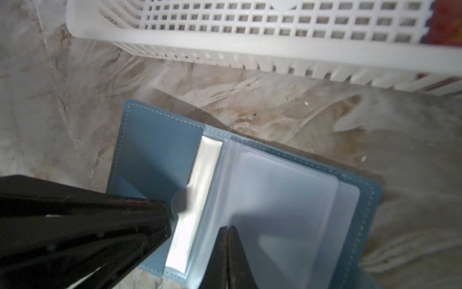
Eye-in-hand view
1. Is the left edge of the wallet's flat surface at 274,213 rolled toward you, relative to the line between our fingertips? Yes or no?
no
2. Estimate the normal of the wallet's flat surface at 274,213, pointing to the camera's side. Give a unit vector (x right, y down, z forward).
x=-0.29, y=-0.04, z=-0.96
